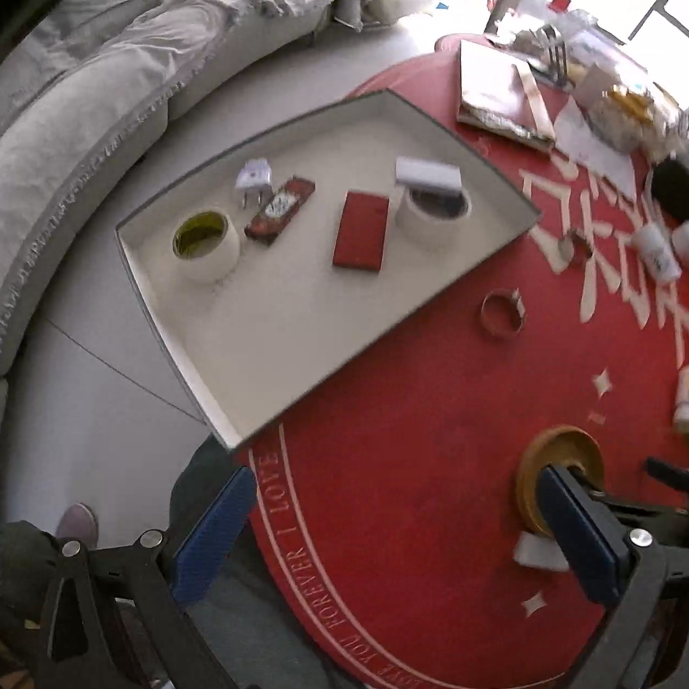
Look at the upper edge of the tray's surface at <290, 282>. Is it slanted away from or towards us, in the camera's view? Away.
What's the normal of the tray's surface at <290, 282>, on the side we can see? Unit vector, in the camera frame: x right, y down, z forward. [0.02, -0.29, -0.96]
